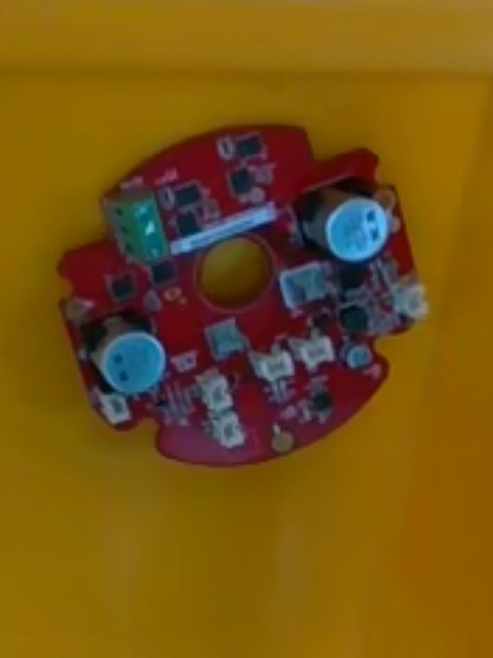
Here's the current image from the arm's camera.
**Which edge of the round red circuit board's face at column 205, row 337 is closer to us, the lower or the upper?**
the upper edge

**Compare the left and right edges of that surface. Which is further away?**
the right edge

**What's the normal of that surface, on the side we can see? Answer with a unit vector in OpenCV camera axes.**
(0.35, 0.30, -0.89)

